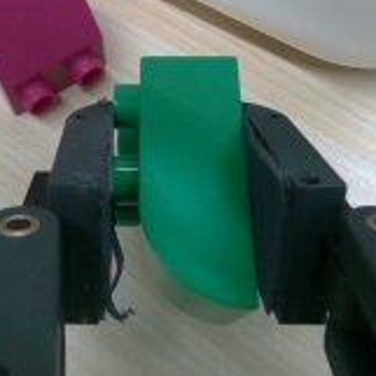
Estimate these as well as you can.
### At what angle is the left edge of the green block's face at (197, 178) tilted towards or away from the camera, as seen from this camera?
towards by 3°

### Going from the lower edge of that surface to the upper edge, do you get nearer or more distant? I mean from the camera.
more distant

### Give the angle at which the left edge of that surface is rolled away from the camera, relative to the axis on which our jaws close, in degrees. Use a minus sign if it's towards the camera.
5

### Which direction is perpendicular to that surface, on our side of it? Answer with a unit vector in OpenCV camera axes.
[0.03, -0.36, -0.93]

